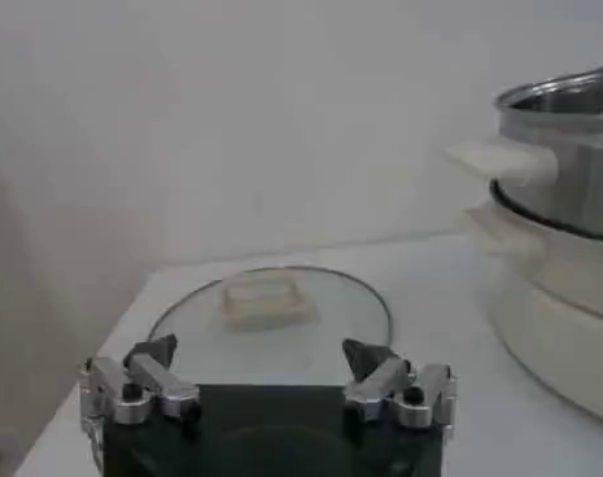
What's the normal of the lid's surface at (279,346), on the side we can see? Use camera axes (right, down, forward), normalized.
[-0.14, -0.90, -0.41]
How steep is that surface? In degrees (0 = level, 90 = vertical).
1 degree
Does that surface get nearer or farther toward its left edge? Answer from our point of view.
farther
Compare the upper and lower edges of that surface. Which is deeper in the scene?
upper
